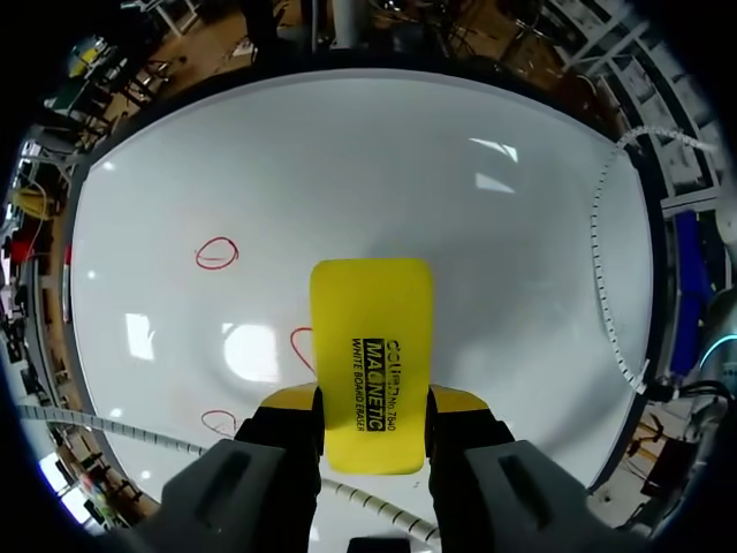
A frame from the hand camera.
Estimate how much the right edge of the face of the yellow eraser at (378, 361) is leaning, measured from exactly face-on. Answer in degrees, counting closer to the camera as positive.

0

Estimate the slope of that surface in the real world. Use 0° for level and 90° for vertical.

3 degrees

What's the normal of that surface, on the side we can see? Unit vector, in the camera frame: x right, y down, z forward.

[-0.03, -0.04, -1.00]

